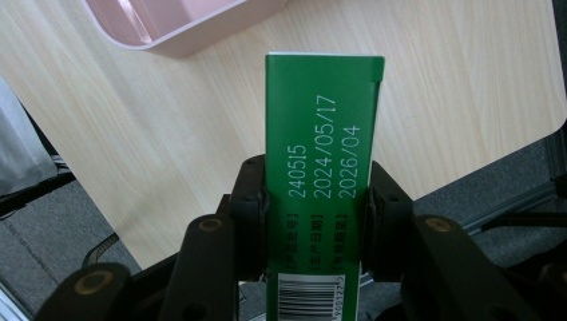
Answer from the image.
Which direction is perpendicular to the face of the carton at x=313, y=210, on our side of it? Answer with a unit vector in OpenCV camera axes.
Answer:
[-0.03, 0.25, -0.97]
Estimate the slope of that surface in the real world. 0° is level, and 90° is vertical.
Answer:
9°
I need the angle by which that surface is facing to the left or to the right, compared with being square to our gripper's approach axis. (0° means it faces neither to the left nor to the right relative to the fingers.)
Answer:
left by 2°
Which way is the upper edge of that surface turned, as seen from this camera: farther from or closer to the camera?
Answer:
closer
